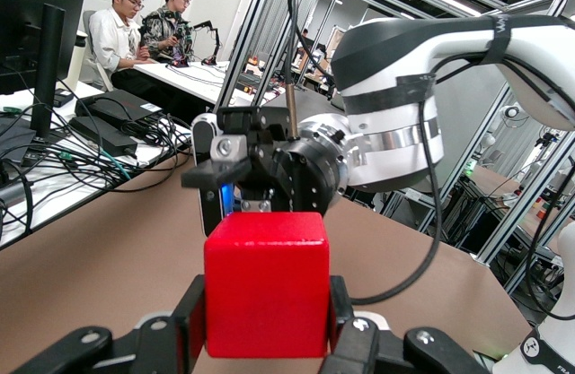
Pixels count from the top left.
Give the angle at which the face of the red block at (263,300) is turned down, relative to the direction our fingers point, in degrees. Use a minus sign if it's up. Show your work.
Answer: Normal (right, down, forward): (0.01, 0.16, -0.99)
Fingers: (0.01, -0.16, 0.99)
Result: 0
